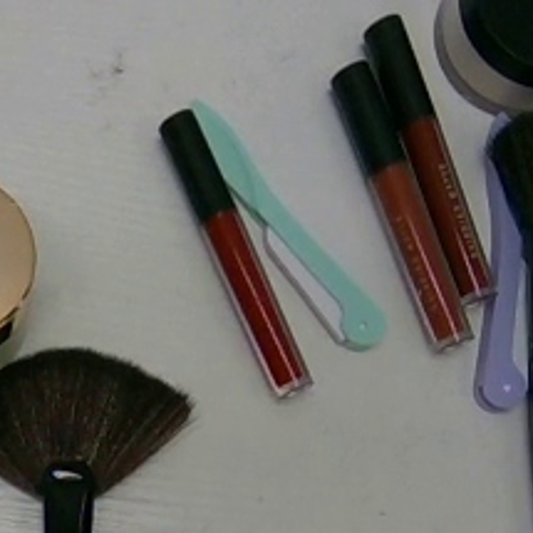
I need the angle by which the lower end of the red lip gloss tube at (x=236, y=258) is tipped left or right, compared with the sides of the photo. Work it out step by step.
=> Ends: lower (x=295, y=393); upper (x=173, y=115)
Result: 24 degrees right
